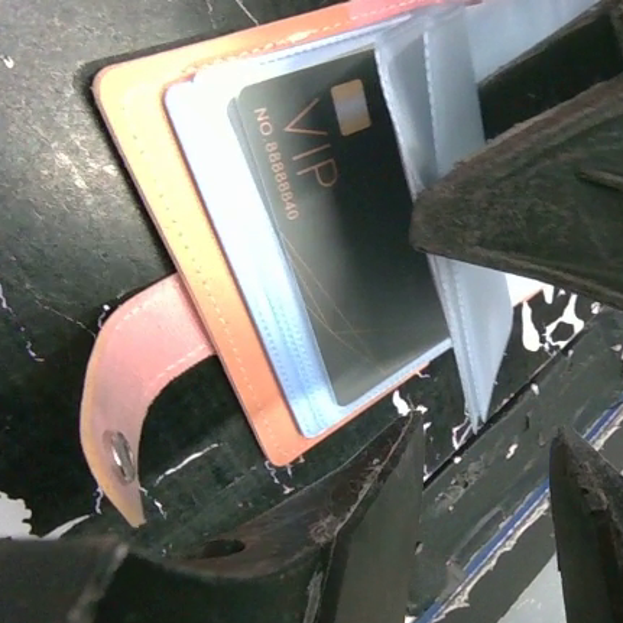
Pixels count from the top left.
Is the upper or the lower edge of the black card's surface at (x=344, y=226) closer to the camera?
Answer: upper
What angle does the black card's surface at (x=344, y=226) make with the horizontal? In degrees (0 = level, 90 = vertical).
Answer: 2 degrees
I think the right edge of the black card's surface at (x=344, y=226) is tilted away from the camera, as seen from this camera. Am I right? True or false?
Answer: true
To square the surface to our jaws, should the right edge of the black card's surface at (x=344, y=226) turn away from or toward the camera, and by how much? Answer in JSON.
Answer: {"turn": "toward", "degrees": 47}
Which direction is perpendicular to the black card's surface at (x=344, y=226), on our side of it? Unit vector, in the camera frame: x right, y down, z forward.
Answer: (0.54, 0.33, -0.77)
